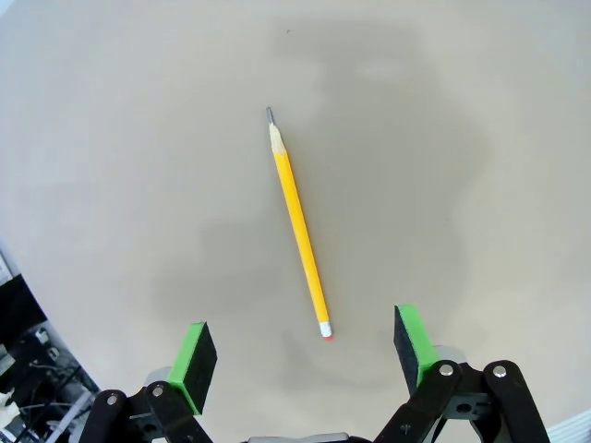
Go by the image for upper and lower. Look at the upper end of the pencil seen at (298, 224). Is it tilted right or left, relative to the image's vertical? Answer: Left
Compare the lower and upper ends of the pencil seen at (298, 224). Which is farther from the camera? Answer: Lower
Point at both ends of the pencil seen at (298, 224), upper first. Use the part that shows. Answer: (268, 108) and (328, 340)
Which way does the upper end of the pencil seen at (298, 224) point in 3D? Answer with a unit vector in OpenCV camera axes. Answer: (-0.24, -0.92, -0.32)
